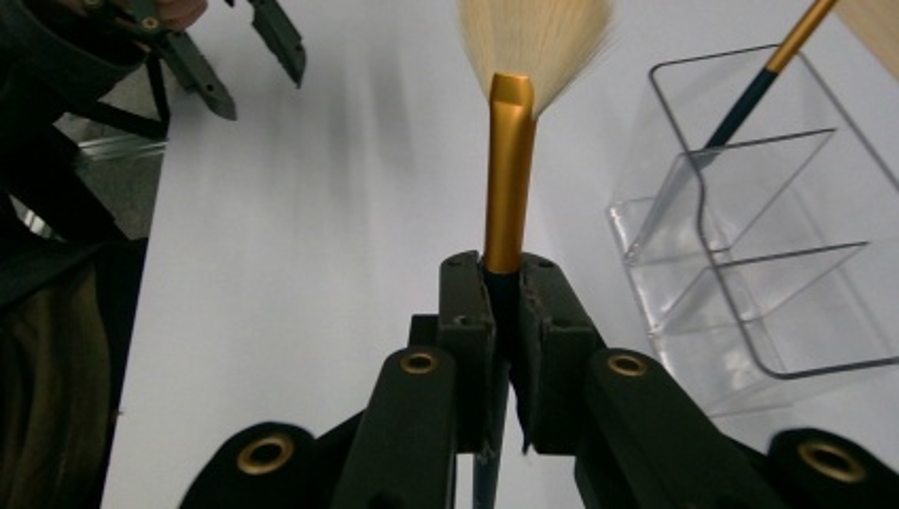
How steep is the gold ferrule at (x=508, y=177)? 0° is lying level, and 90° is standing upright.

57 deg

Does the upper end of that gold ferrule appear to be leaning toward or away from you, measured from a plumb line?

away

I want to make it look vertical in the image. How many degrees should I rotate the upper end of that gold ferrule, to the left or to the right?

turn it left by 4 deg

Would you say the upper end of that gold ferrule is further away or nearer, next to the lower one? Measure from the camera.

nearer

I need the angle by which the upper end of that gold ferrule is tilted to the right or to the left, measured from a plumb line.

right by 4 deg

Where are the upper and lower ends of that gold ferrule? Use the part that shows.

(x=516, y=75) and (x=501, y=273)

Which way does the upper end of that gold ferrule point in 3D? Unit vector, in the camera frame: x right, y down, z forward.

[0.01, -0.88, -0.48]

